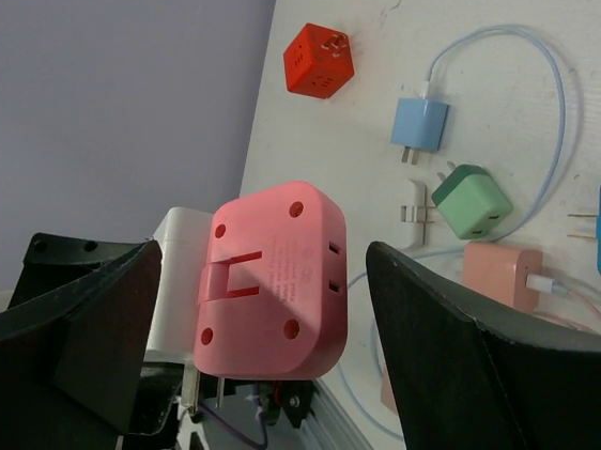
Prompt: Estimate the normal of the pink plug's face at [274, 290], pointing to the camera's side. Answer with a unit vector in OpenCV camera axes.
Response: [-0.59, -0.33, -0.73]

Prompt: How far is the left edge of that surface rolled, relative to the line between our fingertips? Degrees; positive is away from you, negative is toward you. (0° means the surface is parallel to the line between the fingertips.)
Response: 40

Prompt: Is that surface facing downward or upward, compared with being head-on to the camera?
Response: Upward

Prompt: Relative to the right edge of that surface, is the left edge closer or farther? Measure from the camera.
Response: Farther

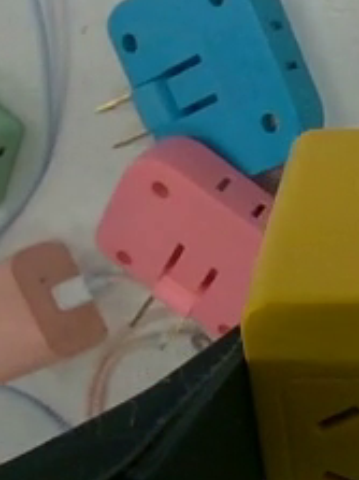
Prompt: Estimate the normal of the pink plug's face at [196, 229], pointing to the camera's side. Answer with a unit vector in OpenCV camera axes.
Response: [-0.54, 0.51, -0.67]

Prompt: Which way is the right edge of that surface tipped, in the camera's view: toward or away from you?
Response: Toward me

